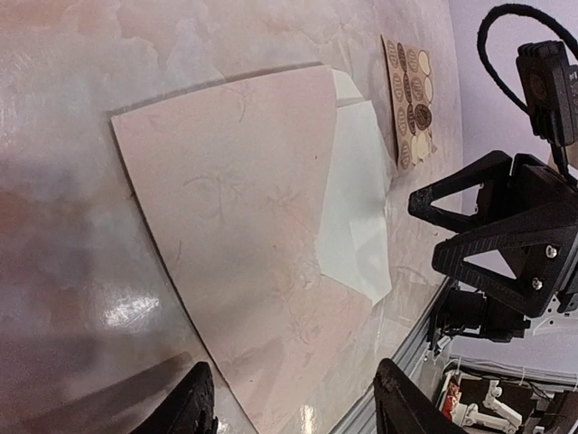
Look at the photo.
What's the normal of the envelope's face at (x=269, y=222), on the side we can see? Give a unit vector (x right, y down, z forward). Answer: (0.78, 0.08, -0.62)
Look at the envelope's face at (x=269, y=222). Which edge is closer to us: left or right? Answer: Left
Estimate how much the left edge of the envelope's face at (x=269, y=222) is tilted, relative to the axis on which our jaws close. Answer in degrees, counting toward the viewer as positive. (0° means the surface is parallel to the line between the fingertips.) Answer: 52
